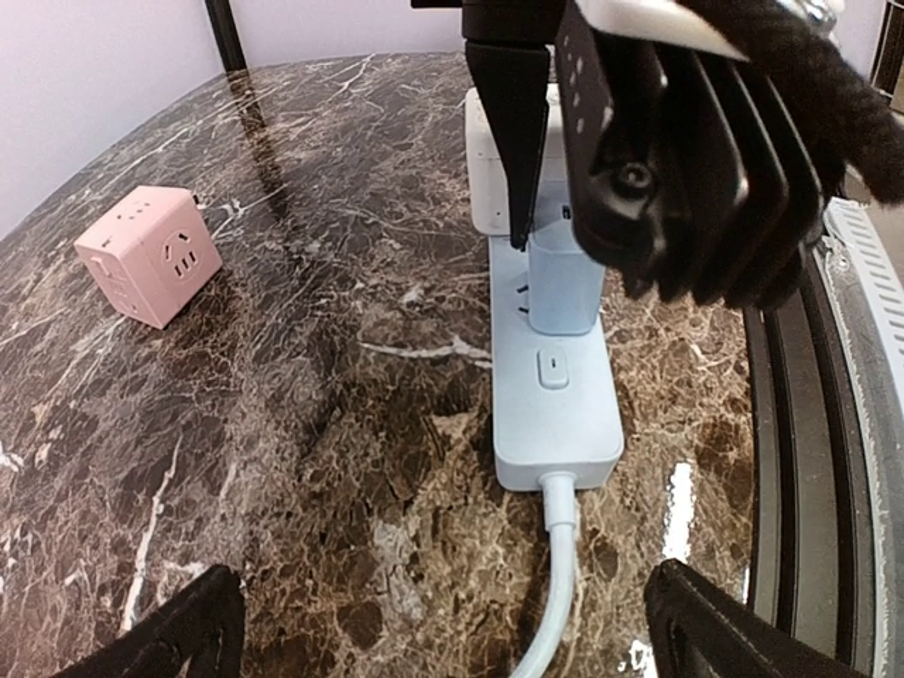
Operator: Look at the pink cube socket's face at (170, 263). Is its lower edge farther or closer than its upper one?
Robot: farther
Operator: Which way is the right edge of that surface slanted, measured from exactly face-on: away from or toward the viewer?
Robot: away from the viewer
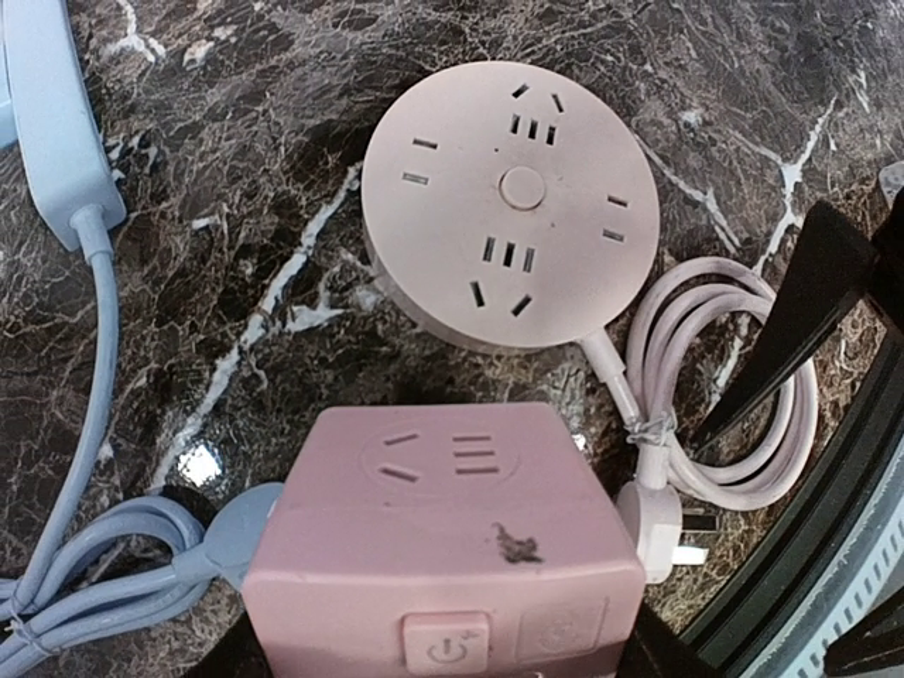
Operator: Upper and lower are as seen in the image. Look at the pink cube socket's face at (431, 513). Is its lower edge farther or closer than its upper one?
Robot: closer
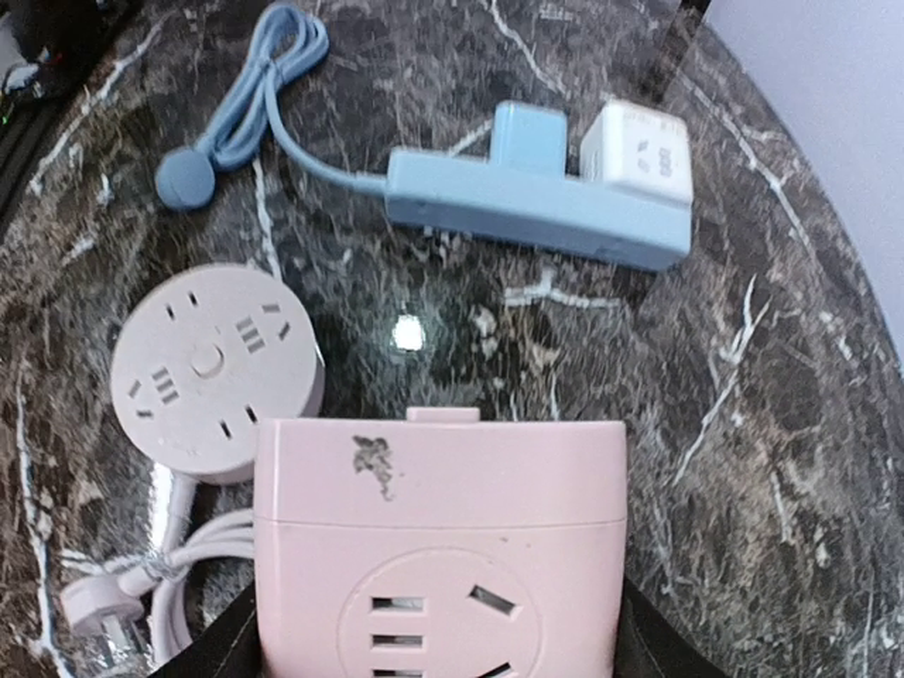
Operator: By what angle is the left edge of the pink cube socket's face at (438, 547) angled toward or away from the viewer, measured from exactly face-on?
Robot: toward the viewer by 5°
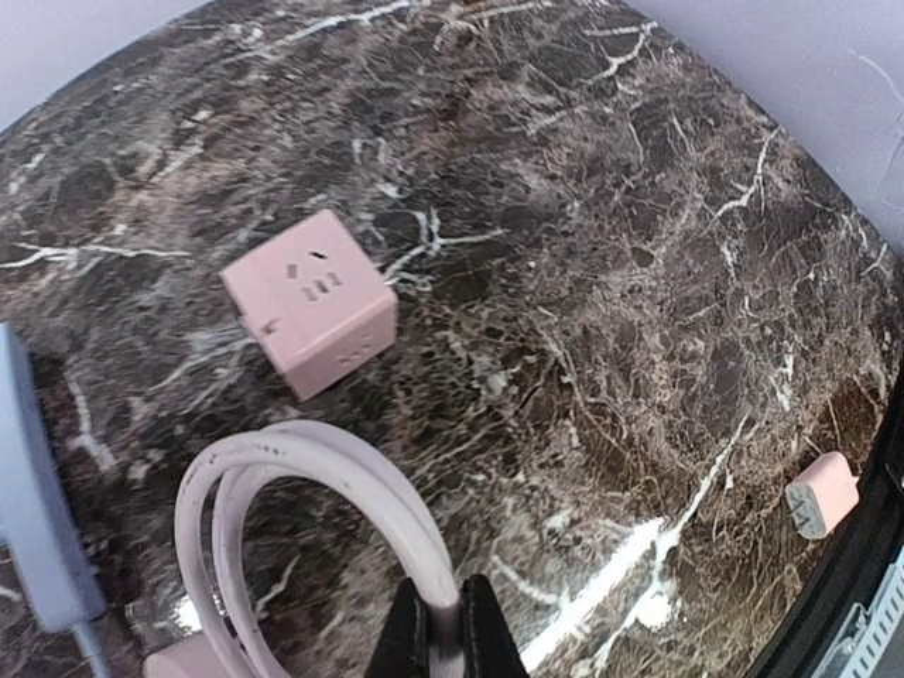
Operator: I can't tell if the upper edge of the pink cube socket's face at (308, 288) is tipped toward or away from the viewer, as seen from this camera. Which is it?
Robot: away from the viewer
